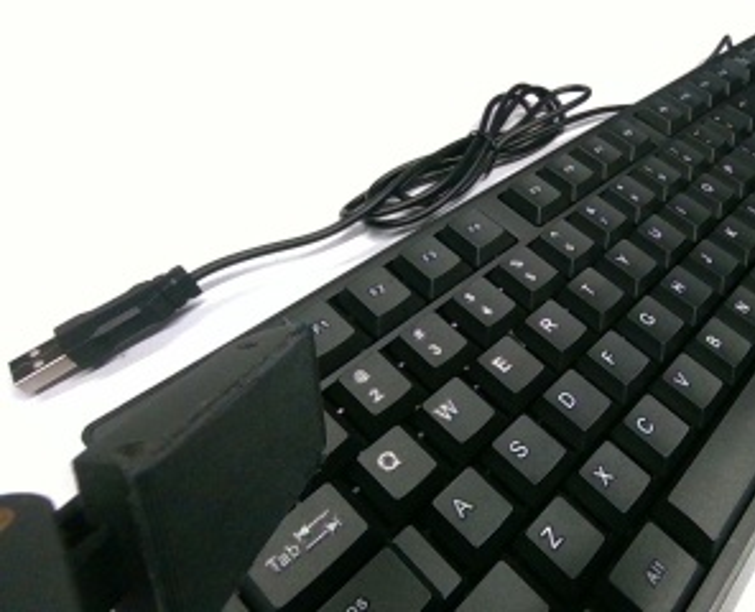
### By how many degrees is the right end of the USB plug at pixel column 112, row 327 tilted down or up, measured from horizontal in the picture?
up by 30°

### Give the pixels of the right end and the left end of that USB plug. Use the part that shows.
column 193, row 280 and column 15, row 382

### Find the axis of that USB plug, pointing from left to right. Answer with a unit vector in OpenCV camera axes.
x=0.77, y=-0.58, z=0.29

